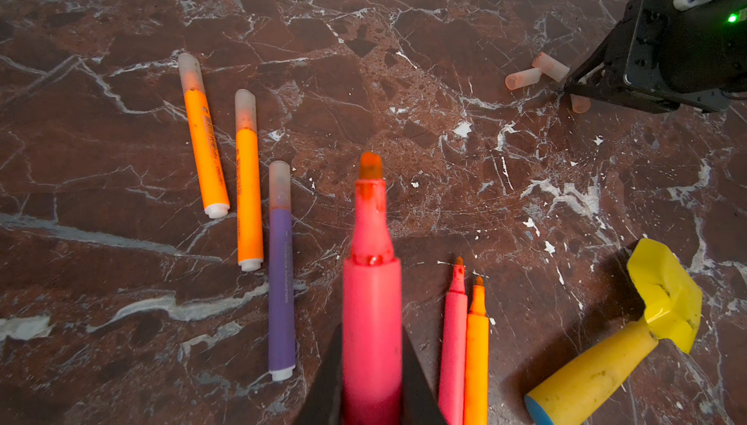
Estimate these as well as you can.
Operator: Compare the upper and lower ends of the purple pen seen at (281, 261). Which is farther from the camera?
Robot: Upper.
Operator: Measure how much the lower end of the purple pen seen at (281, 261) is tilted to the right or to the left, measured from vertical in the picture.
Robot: 0 degrees.
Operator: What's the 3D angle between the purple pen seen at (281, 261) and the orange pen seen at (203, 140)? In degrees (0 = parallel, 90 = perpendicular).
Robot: 15 degrees.
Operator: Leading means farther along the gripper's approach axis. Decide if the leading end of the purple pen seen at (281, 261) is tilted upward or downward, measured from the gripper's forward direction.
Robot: Up.
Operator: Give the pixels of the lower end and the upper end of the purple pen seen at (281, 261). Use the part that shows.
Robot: (281, 380) and (281, 161)
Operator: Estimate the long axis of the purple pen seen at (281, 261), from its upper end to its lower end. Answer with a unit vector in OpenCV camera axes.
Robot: [0.13, 0.95, -0.28]
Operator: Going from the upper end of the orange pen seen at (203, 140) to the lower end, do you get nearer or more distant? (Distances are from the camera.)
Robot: Nearer.
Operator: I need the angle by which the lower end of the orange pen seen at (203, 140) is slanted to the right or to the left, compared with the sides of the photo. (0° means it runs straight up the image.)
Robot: 12 degrees right.
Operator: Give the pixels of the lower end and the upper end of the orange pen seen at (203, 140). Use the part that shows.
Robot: (219, 217) and (186, 53)
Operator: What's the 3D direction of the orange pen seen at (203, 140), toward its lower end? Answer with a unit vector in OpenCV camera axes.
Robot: [0.37, 0.91, -0.21]
